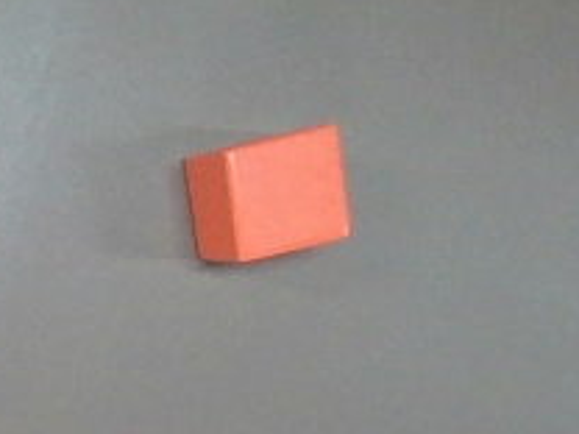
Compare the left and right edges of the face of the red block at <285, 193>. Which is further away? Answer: Right.
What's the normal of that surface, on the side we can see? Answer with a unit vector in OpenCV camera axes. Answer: [0.43, 0.00, -0.90]
